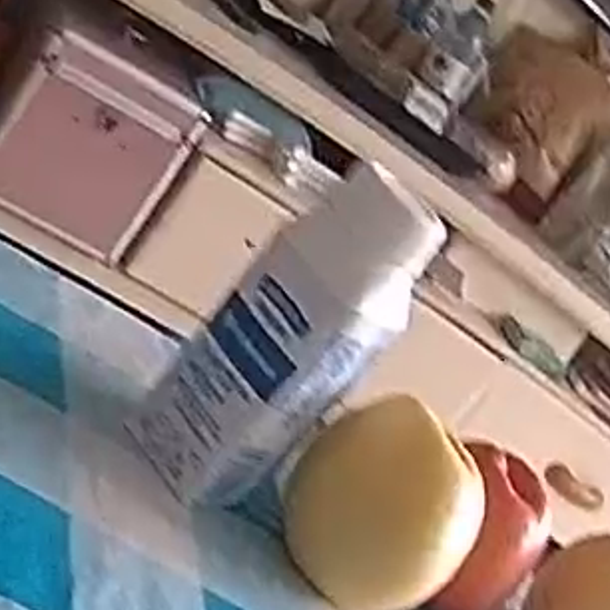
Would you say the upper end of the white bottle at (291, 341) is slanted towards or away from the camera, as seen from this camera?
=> towards the camera
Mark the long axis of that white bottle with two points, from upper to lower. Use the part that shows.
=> (410, 192) and (164, 485)
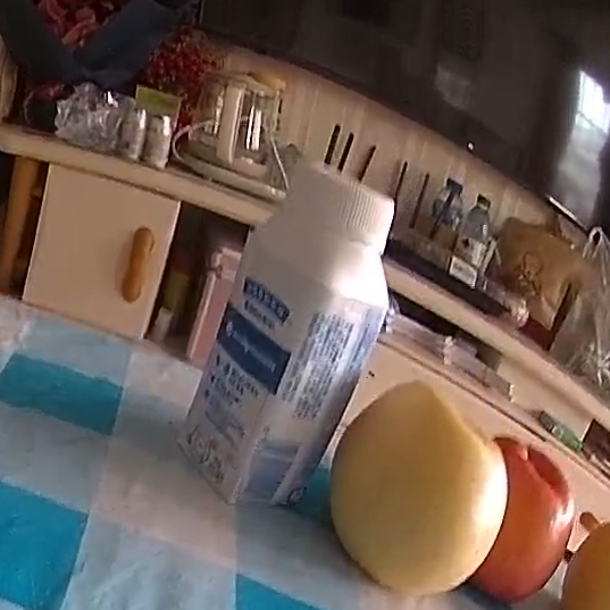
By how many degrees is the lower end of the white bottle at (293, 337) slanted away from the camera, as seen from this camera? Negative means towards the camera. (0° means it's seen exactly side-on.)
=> 12
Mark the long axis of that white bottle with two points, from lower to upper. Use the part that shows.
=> (224, 497) and (347, 174)
